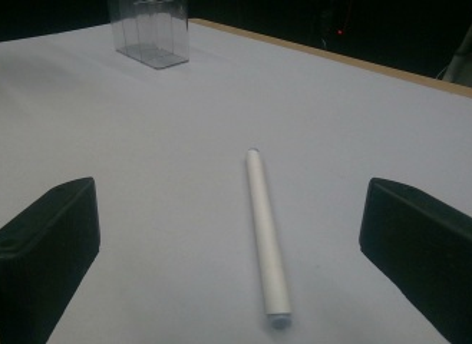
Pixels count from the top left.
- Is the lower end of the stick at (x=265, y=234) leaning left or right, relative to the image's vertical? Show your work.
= Ends: lower (x=280, y=329); upper (x=252, y=149)
Result: right
